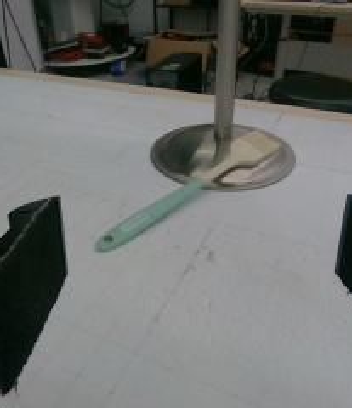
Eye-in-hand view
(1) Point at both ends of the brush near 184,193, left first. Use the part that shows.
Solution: 98,249 and 272,134
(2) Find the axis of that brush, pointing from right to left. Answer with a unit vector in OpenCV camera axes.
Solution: x=-0.66, y=0.45, z=-0.61
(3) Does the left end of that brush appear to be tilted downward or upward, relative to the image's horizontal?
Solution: down
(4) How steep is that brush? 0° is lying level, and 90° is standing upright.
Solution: 1°
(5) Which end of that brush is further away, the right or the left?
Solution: right
